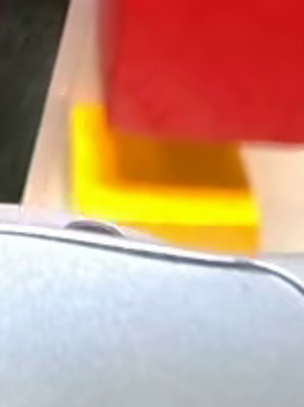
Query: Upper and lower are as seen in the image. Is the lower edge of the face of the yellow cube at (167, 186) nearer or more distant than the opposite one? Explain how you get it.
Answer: Normal (right, down, forward): [0.09, -0.56, -0.82]
Result: nearer
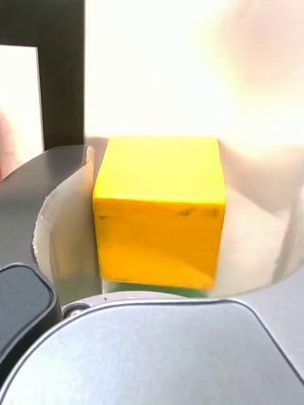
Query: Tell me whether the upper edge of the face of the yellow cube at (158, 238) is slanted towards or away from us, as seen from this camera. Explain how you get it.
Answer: Normal (right, down, forward): [-0.04, 0.54, -0.84]
Result: towards us
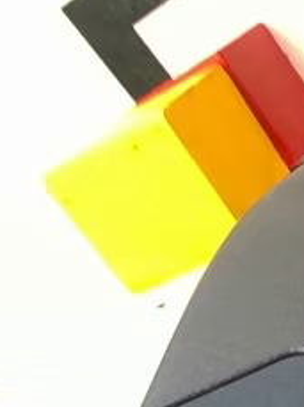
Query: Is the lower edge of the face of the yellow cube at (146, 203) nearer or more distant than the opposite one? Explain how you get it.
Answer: Normal (right, down, forward): [-0.43, 0.43, -0.80]
Result: more distant
